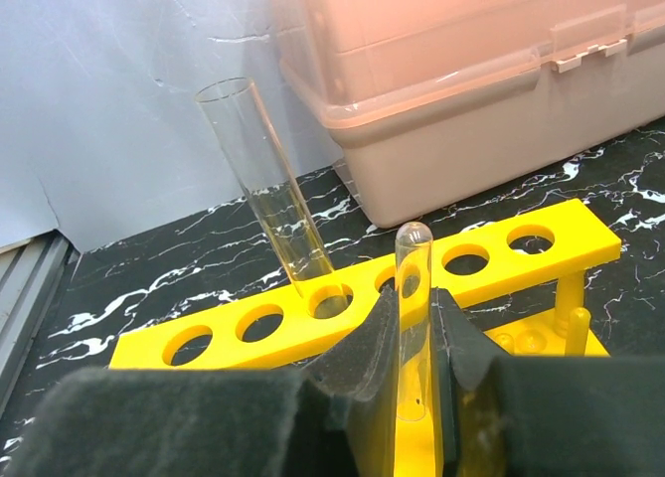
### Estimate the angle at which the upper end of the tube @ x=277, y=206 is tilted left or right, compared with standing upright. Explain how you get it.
Ends: upper x=220, y=81; lower x=329, y=318
Axis, lower to upper (right, down, forward): [-0.27, -0.74, -0.62]
Up: [-0.29, -0.77, -0.56]
Result: 0 degrees

